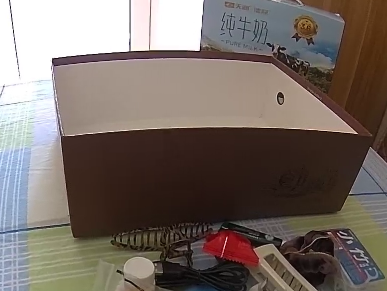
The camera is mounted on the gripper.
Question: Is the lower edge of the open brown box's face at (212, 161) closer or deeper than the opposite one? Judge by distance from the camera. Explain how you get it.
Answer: Normal (right, down, forward): (0.32, 0.52, -0.79)
Result: deeper

